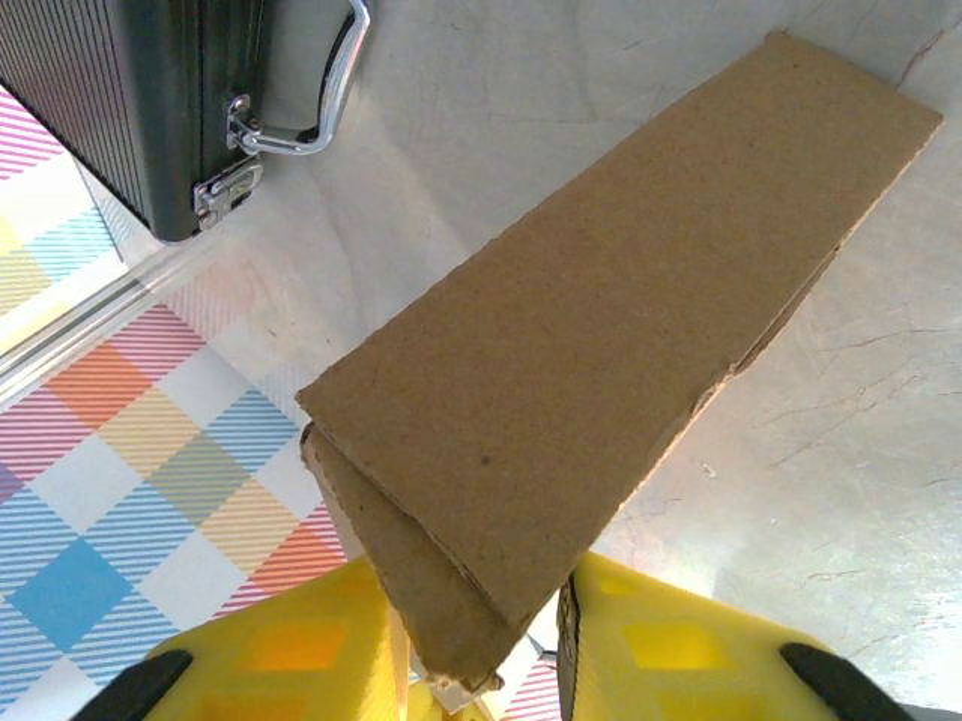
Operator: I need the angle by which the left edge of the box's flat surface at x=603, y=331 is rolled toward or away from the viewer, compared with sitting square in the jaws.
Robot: toward by 3 degrees
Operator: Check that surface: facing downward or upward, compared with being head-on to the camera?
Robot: up
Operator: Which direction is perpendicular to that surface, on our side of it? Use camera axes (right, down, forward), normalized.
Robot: (0.04, -0.48, -0.88)
